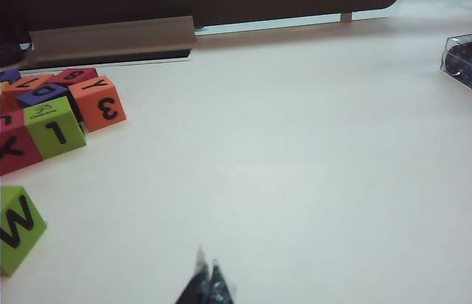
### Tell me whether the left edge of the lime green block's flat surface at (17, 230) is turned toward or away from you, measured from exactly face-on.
toward

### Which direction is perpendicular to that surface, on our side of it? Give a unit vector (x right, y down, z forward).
(0.99, -0.02, -0.15)

